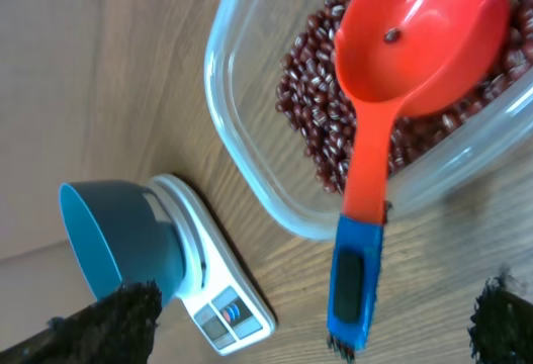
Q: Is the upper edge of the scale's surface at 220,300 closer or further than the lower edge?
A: closer
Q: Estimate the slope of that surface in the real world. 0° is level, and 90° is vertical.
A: 7 deg
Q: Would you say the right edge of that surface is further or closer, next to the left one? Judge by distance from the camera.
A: closer
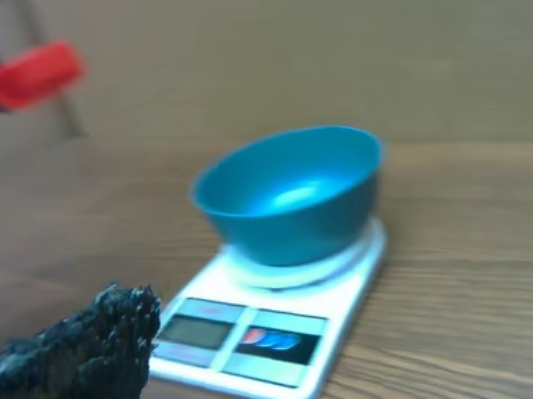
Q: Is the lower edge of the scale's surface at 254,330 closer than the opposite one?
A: yes
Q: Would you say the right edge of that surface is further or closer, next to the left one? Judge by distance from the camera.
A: closer
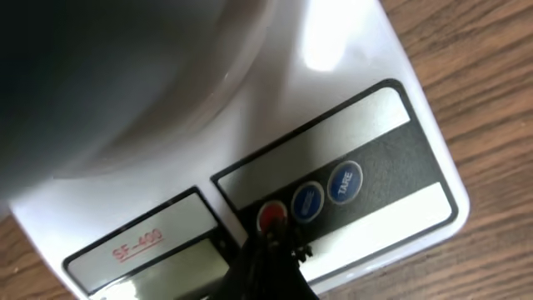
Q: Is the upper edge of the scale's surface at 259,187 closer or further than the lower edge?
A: closer
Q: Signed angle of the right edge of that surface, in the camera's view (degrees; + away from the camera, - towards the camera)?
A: -6
